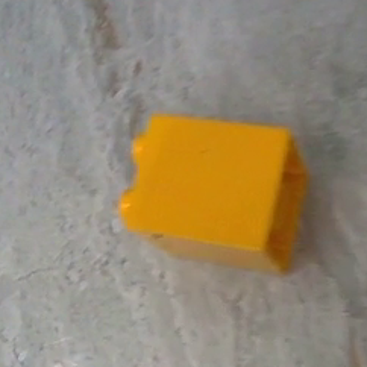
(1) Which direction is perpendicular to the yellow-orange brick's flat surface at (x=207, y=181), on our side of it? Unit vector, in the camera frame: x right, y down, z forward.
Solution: [-0.34, -0.31, -0.89]
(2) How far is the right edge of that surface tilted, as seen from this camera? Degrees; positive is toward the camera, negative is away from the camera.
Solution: 19
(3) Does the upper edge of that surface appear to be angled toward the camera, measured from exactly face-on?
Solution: no
